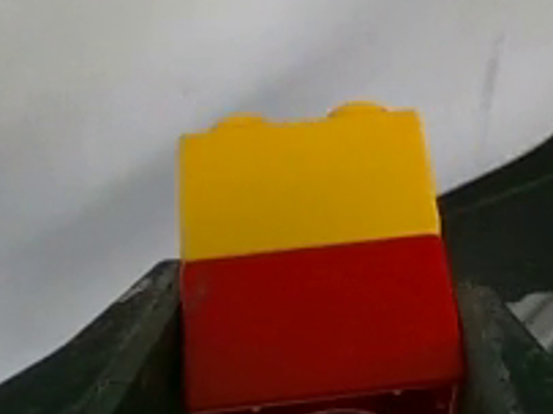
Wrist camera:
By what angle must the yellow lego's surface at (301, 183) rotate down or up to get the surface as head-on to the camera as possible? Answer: turn it 32° down
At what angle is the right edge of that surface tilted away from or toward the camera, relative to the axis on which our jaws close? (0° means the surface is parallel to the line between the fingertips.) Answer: 2° toward the camera
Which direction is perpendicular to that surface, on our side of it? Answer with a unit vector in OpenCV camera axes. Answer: x=-0.11, y=-0.50, z=-0.86
